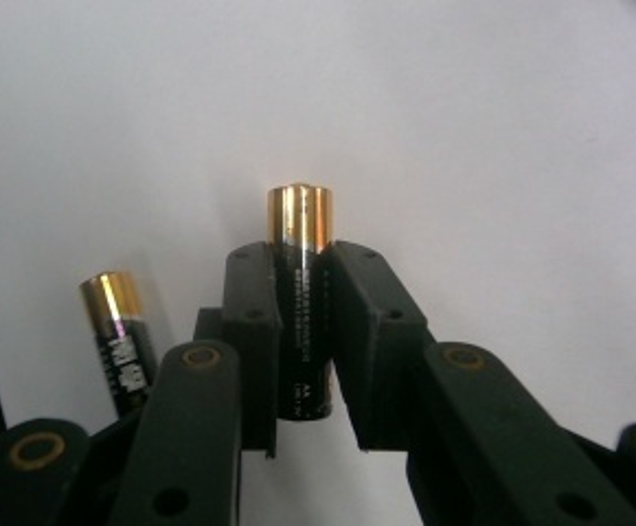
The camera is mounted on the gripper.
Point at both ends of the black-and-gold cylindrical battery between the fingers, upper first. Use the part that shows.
294,184 and 309,419
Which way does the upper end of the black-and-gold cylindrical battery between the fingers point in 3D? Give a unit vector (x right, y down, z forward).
x=-0.07, y=-0.99, z=0.16
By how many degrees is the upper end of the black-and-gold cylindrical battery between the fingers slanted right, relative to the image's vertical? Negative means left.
-4
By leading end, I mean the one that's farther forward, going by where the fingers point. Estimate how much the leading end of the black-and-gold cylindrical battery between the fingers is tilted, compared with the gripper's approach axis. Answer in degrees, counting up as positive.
62
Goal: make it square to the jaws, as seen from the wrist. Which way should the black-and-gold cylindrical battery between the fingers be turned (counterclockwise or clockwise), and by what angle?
turn it 3 degrees clockwise
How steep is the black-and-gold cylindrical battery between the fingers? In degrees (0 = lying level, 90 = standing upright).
0 degrees
